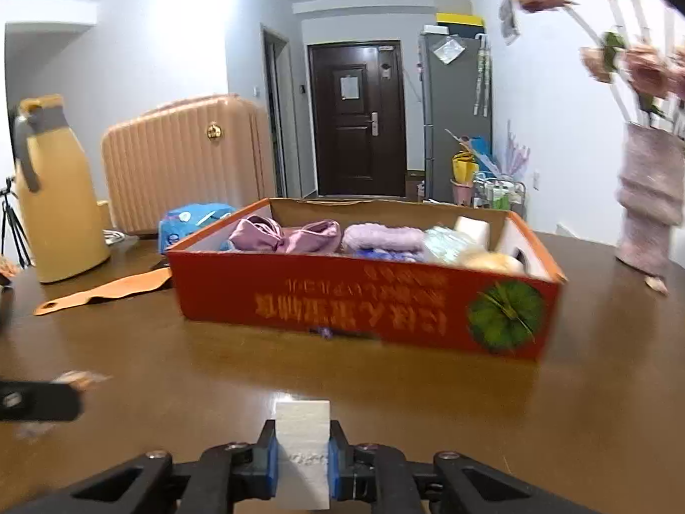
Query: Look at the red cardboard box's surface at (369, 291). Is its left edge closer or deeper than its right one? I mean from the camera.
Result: deeper
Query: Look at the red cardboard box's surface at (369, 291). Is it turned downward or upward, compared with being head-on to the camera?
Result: down
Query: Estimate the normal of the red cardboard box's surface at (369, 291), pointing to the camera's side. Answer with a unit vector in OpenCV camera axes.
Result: (-0.24, 0.38, -0.89)
